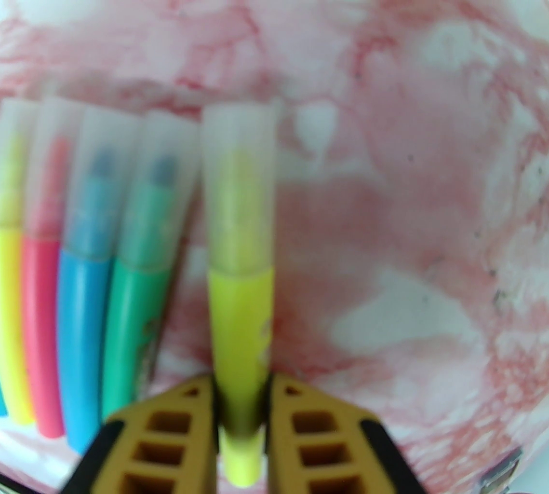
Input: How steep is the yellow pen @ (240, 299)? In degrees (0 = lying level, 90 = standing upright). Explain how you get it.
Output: Ends: upper (240, 102); lower (241, 487)
Axis, lower to upper (right, down, forward): [0.03, -0.96, -0.29]
Up: [0.09, 0.31, -0.95]
Result: 1 degree
